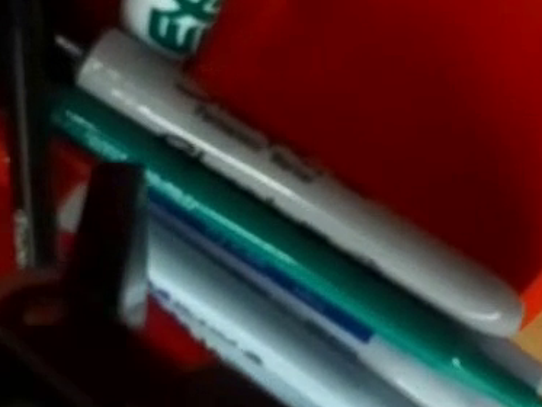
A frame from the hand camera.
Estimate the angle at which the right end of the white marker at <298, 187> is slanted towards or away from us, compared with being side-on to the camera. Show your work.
Ends: right <517, 329>; left <89, 52>
Axis, left to right (right, down, forward): [0.84, 0.54, 0.06]
Result: 5 degrees away
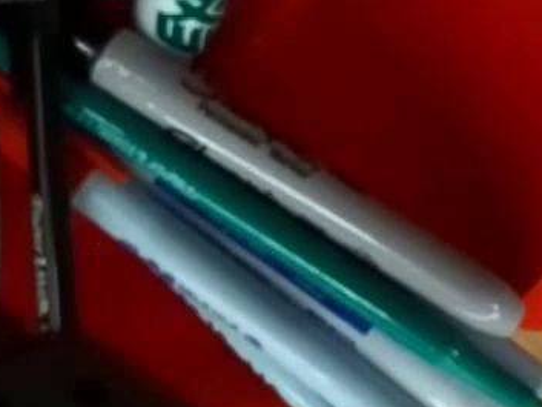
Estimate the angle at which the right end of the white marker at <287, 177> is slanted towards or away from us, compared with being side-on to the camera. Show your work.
Ends: right <514, 331>; left <81, 36>
Axis, left to right (right, down, forward): [0.83, 0.56, 0.00]
Result: 0 degrees
